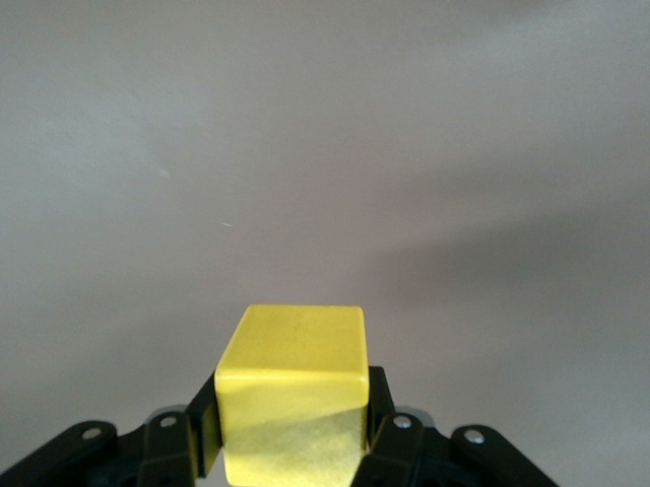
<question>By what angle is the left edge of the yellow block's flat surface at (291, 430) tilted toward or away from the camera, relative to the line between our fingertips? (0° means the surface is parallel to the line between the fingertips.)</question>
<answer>5° away from the camera</answer>
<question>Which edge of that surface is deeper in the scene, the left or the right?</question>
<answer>the left edge</answer>
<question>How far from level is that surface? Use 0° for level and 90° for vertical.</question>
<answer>6°</answer>
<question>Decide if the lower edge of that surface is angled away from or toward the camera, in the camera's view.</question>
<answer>away from the camera</answer>
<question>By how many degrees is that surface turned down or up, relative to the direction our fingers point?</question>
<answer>8° down</answer>
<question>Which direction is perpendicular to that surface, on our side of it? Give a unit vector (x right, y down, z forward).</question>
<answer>x=-0.08, y=0.24, z=-0.97</answer>
